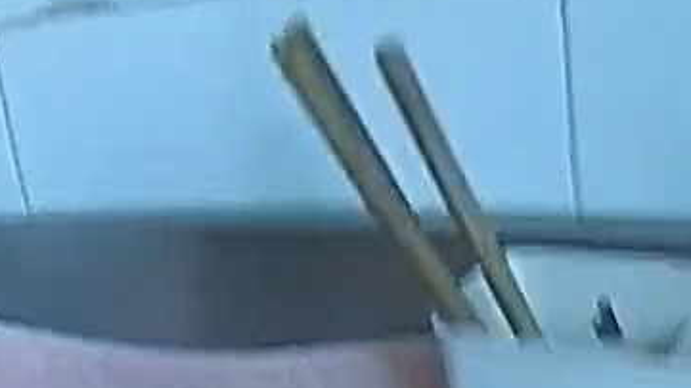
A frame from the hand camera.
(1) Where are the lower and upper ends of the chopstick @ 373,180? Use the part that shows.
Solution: 470,335 and 279,26
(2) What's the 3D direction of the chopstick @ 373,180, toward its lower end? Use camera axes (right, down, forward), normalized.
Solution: [0.52, 0.80, 0.28]
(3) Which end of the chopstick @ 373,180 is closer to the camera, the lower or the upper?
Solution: the upper end
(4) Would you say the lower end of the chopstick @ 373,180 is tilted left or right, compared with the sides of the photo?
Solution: right
